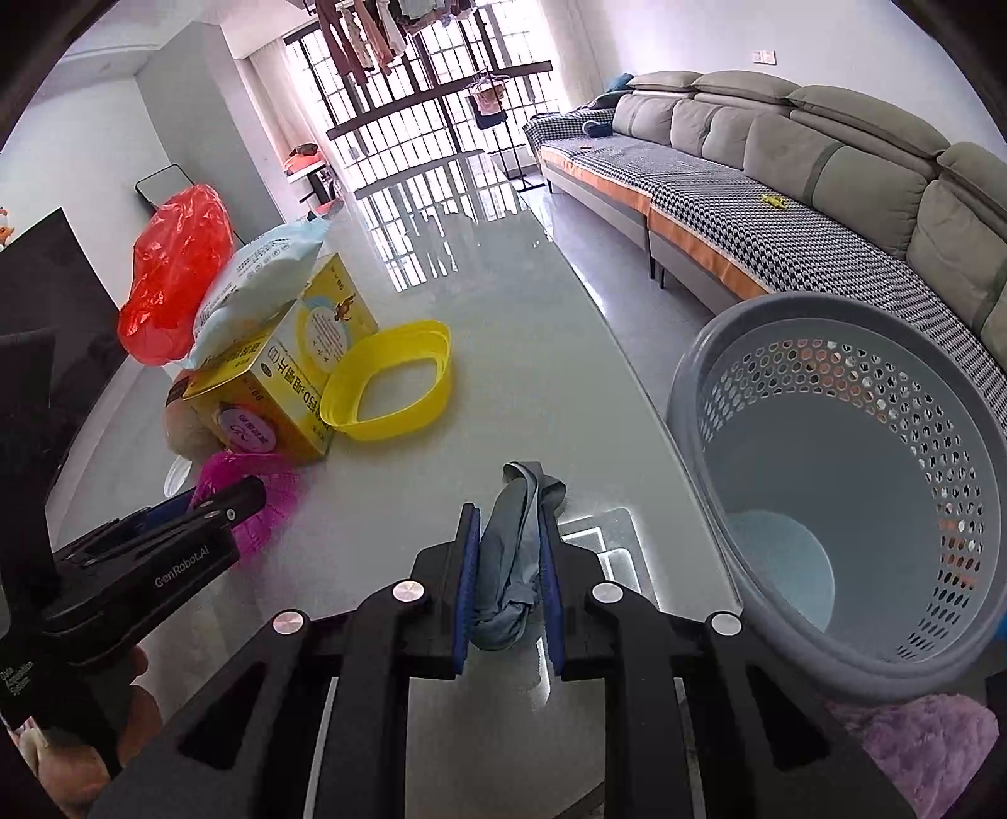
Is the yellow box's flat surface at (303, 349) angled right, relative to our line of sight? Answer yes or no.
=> Yes.
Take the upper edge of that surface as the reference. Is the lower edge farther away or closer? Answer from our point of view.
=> Closer.
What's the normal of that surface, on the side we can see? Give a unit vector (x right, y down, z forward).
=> (0.96, -0.13, -0.24)
